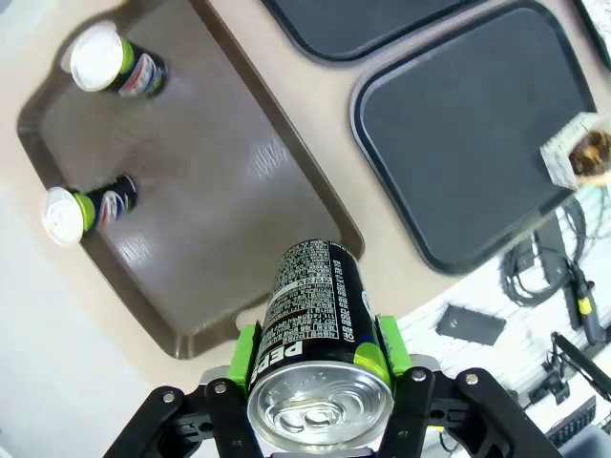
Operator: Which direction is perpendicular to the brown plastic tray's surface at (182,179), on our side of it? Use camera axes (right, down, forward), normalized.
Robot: x=0.04, y=0.27, z=-0.96
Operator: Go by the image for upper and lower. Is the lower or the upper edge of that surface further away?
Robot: lower
